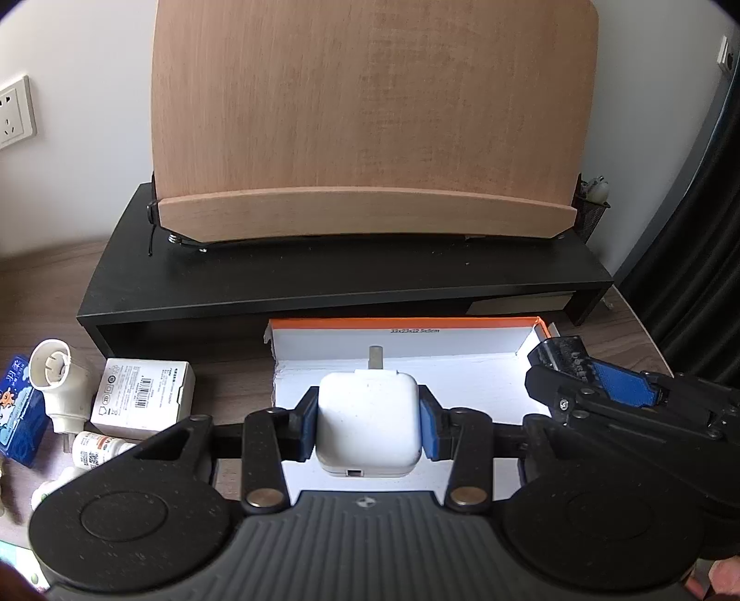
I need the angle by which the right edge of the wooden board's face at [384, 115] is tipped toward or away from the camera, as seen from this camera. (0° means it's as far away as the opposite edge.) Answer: away from the camera by 17°
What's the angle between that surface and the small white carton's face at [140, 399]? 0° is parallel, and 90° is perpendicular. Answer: 74°
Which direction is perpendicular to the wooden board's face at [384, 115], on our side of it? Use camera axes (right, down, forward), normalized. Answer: [0.25, 0.52, -0.82]
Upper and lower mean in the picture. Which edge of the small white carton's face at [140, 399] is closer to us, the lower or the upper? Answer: the lower edge
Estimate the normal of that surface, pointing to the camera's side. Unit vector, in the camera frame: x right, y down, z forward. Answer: [0.15, -0.68, -0.72]
